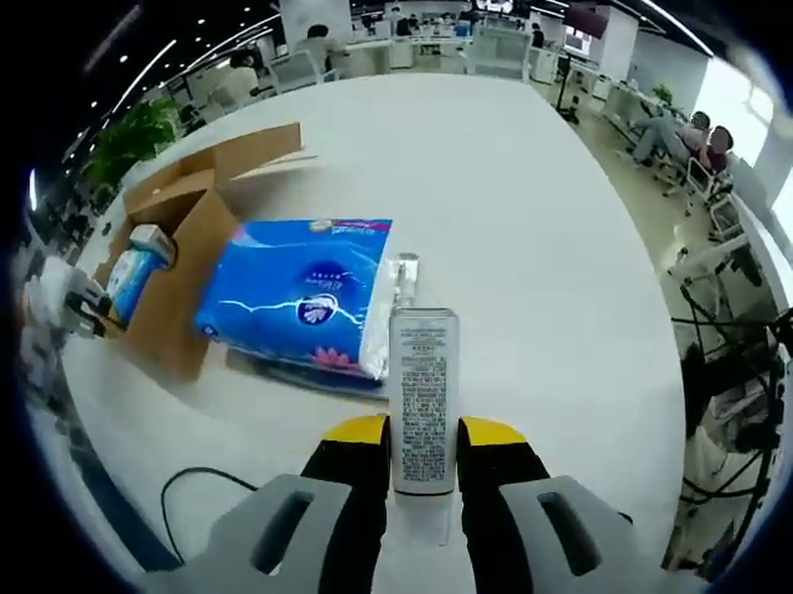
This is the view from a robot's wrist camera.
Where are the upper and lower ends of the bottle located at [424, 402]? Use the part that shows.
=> [423, 307] and [424, 495]
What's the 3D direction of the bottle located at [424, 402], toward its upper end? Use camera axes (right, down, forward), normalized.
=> (0.00, -0.99, 0.16)
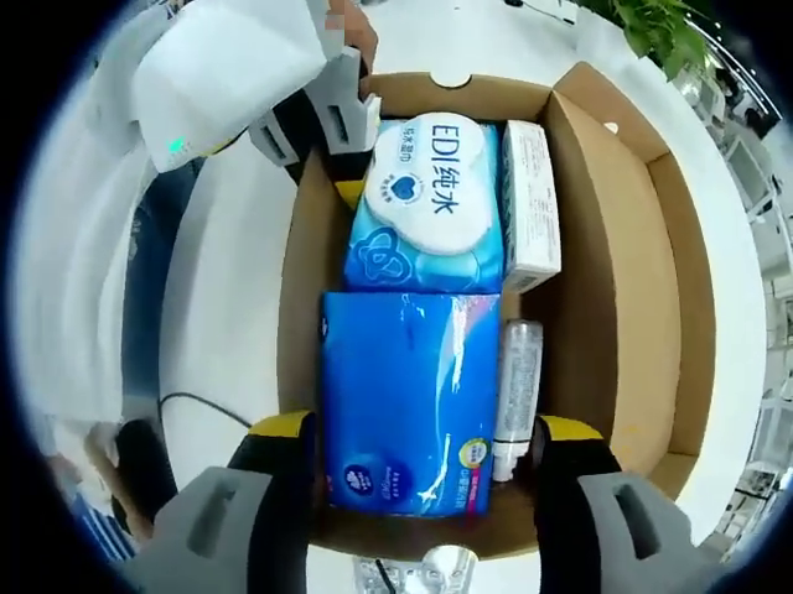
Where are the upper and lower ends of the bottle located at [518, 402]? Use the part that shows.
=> [526, 320] and [502, 483]
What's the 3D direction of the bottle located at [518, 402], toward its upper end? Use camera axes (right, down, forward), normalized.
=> (0.11, -0.98, 0.17)
